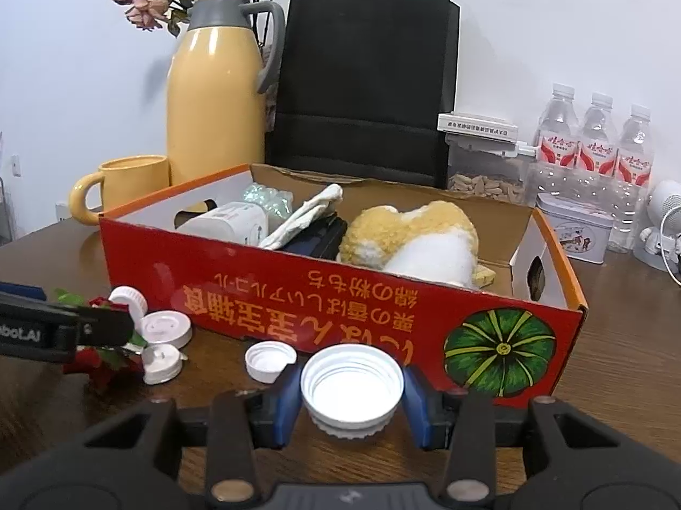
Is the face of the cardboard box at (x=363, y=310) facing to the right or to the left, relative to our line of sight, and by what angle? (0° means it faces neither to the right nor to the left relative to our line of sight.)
19° left
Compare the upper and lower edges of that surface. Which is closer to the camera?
Upper
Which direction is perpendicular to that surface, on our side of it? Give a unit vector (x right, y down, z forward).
x=-0.33, y=0.38, z=-0.87
